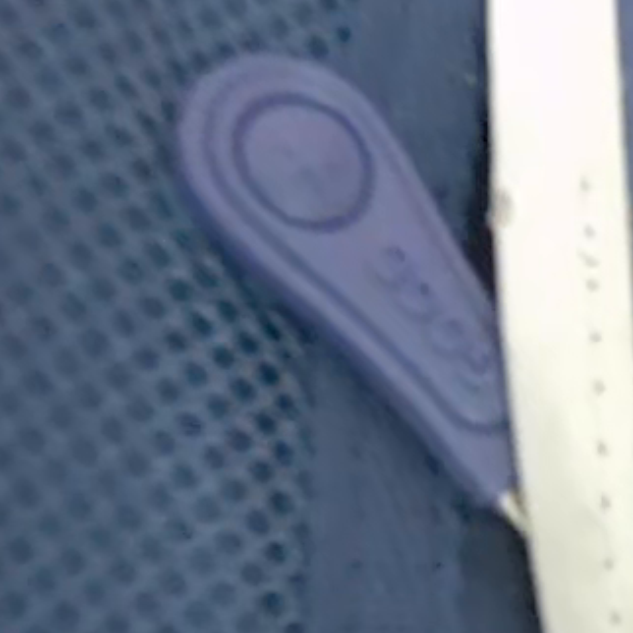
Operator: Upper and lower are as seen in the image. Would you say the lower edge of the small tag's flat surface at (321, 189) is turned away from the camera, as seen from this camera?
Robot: No
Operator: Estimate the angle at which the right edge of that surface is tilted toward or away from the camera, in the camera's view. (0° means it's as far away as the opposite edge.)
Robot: 4° away from the camera
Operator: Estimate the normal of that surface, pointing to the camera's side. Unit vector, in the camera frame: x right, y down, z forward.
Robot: x=0.05, y=-0.42, z=-0.91
